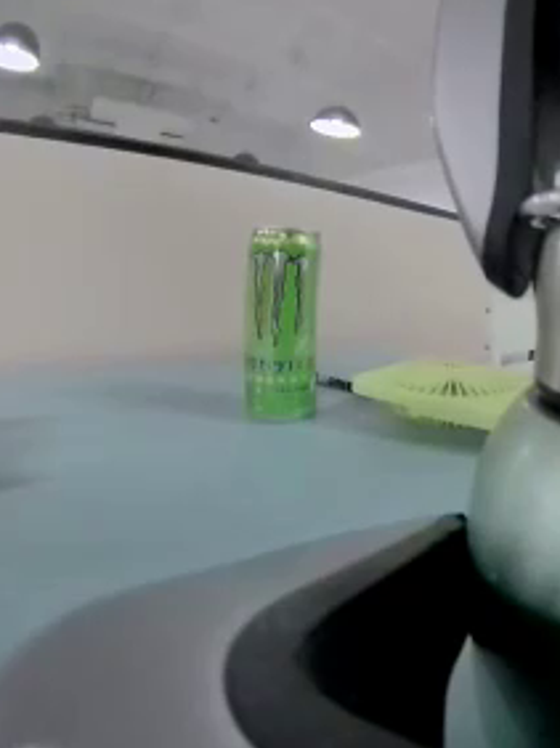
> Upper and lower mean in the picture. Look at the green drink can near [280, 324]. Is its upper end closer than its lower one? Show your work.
Ends: upper [287, 228]; lower [281, 421]
Axis, lower to upper (right, down, forward): [-0.01, -0.96, -0.28]
Result: Yes
